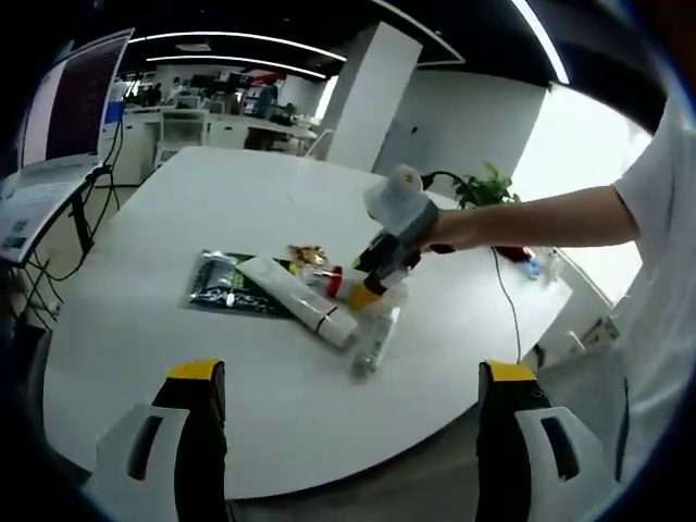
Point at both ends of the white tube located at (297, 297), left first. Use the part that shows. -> (245, 254) and (351, 337)
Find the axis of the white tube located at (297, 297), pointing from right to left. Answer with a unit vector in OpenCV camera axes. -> x=-0.80, y=-0.48, z=0.37
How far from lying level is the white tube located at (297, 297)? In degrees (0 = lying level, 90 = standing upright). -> 4 deg.
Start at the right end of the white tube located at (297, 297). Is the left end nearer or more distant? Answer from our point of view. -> More distant.
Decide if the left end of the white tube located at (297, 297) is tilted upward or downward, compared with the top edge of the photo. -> Upward.
